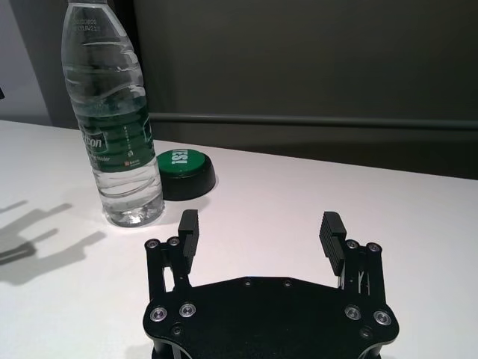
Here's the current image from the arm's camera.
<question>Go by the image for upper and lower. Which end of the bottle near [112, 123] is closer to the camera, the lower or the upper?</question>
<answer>Upper.</answer>
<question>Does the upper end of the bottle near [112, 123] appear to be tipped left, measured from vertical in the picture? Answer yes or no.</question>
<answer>Yes.</answer>
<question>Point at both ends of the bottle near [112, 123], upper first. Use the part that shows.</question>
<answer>[80, 0] and [139, 225]</answer>
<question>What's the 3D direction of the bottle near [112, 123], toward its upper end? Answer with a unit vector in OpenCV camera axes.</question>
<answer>x=-0.04, y=-0.87, z=-0.49</answer>
